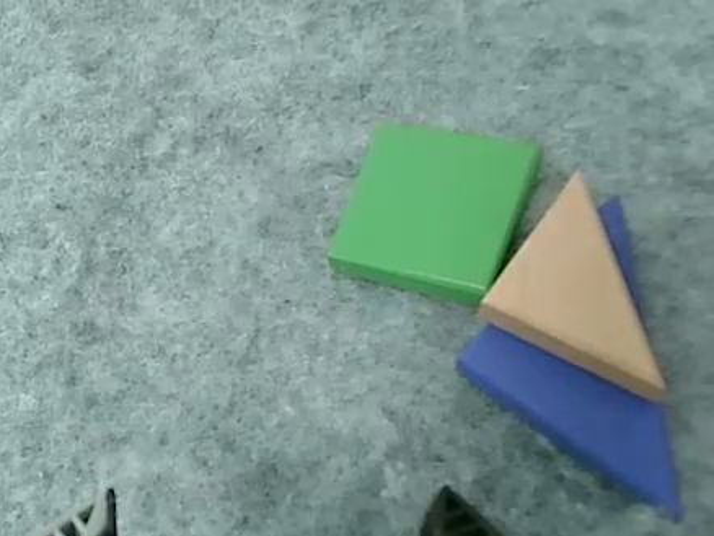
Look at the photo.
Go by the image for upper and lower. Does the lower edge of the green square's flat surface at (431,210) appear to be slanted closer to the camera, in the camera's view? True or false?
True
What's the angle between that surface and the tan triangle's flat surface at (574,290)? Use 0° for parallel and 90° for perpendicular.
2°
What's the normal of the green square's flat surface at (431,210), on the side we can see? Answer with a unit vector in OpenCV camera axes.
x=-0.08, y=-0.45, z=-0.89
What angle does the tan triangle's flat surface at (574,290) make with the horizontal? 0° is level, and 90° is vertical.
1°
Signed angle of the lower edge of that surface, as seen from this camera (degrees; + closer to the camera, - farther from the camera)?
27
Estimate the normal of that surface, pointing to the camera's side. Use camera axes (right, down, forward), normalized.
x=-0.09, y=-0.47, z=-0.88
